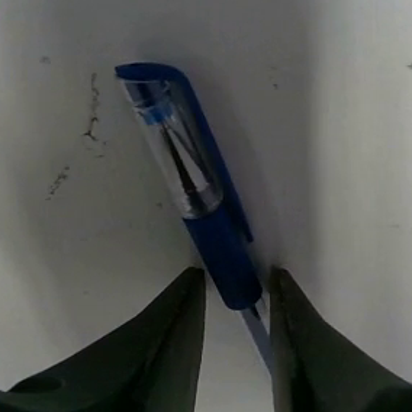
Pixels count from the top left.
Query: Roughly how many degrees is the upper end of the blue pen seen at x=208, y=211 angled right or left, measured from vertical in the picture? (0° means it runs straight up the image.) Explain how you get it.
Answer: Ends: upper x=141, y=56; lower x=274, y=363
Result: 23° left.
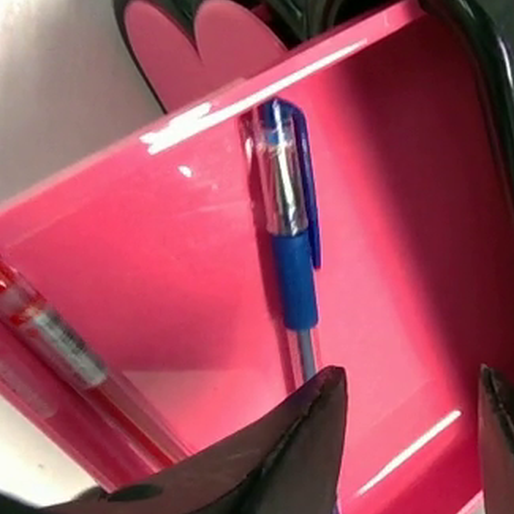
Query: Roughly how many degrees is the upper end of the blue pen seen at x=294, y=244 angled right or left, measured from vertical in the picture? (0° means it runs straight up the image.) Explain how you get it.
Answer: Ends: upper x=278, y=98; lower x=309, y=382
Result: 6° left.
